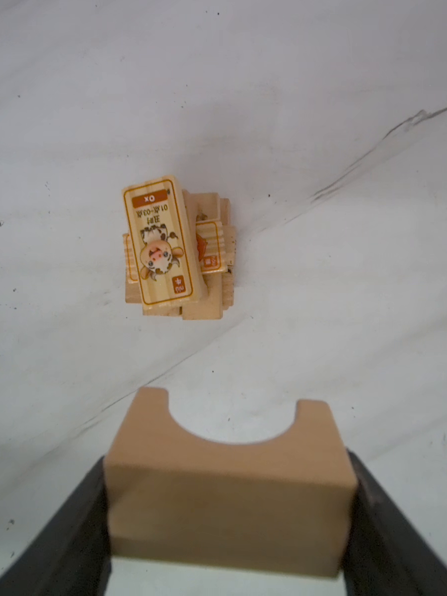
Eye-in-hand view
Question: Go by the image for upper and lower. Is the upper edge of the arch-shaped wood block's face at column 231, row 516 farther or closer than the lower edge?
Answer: closer

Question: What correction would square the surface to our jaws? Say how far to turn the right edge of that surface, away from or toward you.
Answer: turn it away from me by 2 degrees

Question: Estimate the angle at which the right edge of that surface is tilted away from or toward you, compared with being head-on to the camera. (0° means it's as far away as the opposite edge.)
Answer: toward by 1 degree

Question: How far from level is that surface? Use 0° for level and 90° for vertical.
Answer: 15 degrees

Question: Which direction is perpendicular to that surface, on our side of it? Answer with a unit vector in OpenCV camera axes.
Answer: x=-0.03, y=0.29, z=-0.96

